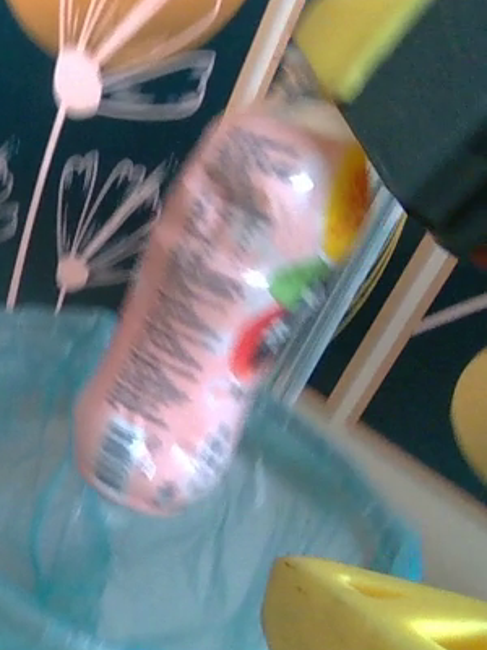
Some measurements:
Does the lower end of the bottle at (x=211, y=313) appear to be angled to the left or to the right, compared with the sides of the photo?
To the left.

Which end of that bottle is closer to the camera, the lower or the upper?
The upper end.

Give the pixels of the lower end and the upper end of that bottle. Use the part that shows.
(x=119, y=503) and (x=315, y=99)

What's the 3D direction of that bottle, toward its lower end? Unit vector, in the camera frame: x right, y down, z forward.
(-0.40, 0.85, 0.34)

